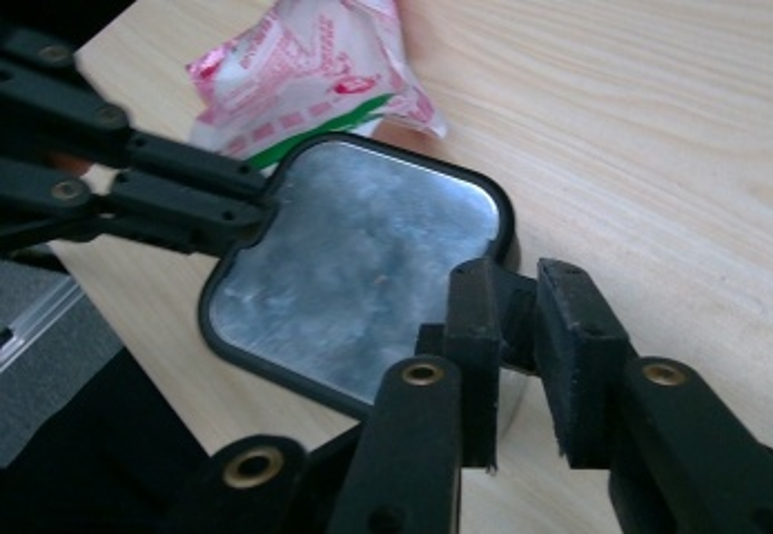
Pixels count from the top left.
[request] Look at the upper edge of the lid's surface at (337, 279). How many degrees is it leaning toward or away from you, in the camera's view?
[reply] 23° away
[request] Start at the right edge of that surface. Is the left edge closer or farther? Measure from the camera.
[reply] farther
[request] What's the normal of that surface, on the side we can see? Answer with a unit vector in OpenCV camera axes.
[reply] x=-0.20, y=-0.39, z=-0.90
